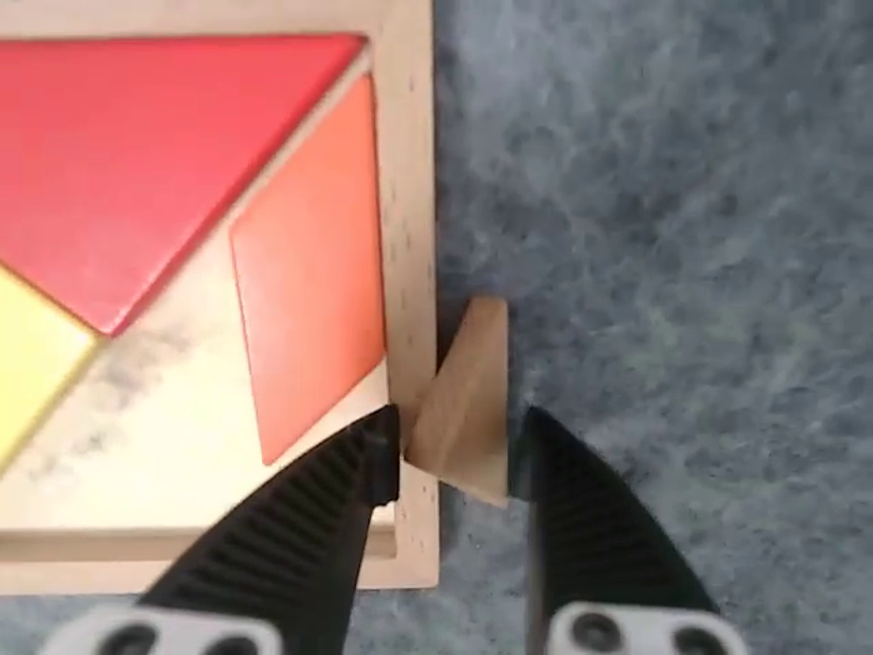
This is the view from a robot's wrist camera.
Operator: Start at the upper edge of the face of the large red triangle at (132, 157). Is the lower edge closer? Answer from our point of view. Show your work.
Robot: Normal (right, down, forward): [-0.01, 0.38, -0.93]
Result: No
